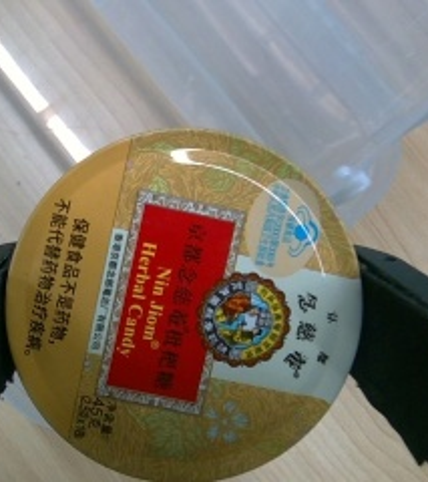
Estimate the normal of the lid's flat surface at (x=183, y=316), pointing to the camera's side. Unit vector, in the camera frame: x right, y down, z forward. (0.15, 0.02, -0.99)
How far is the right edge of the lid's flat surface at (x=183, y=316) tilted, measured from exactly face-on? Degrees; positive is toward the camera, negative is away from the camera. -5
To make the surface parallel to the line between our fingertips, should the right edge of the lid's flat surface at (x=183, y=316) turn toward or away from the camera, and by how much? Turn it 1° away from the camera.
